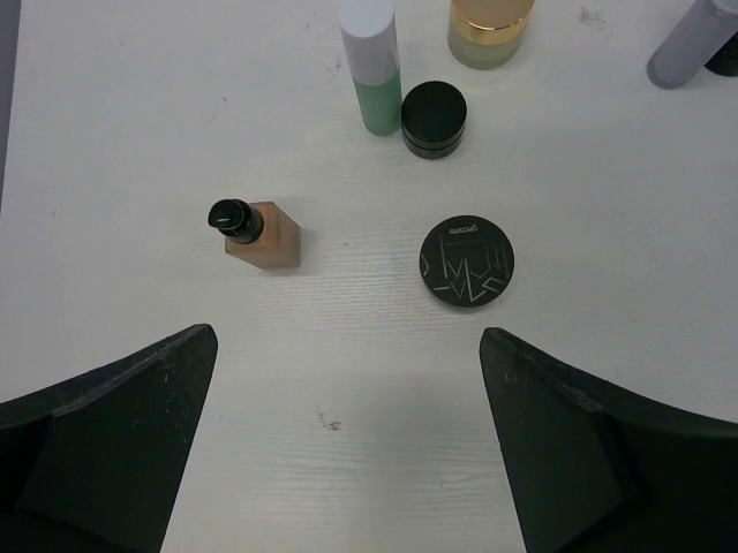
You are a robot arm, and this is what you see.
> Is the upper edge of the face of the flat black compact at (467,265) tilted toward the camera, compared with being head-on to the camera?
no
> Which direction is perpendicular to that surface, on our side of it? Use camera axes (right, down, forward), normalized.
x=-0.11, y=-0.15, z=-0.98
